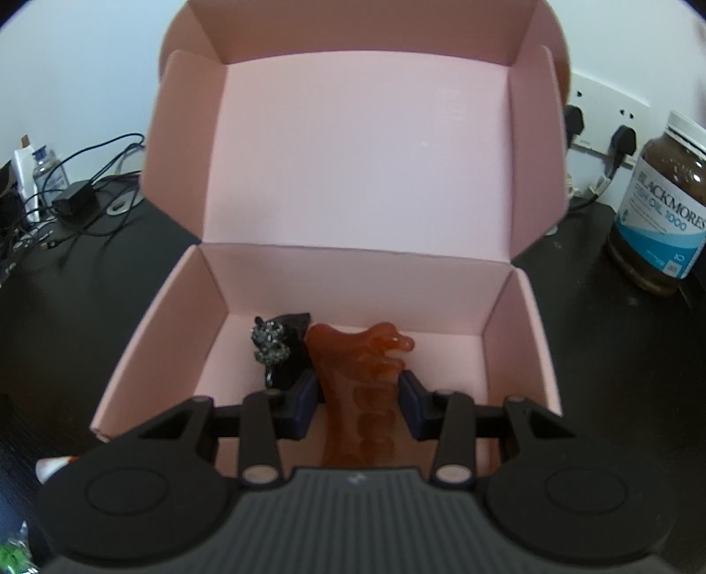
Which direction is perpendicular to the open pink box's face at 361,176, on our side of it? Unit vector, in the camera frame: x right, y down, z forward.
x=-0.13, y=0.16, z=-0.98
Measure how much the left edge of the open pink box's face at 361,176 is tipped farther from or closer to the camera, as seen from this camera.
6 degrees farther
